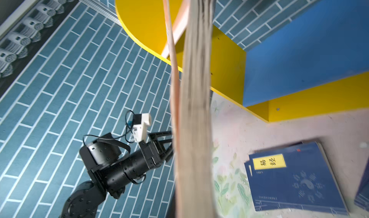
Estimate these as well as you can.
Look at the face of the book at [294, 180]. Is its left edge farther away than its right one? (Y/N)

Y

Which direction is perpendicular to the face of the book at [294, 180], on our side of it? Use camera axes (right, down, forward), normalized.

(-0.87, -0.28, -0.40)

